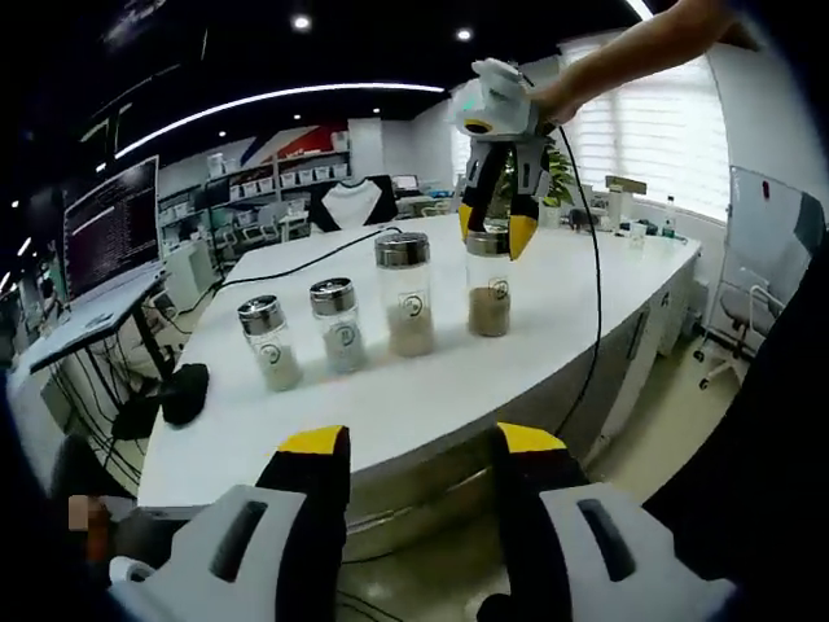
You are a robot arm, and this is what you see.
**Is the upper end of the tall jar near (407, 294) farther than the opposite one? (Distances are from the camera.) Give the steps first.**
Ends: upper (399, 232); lower (415, 355)
Axis, lower to upper (right, down, forward): x=-0.11, y=-0.89, z=-0.44
Result: No.

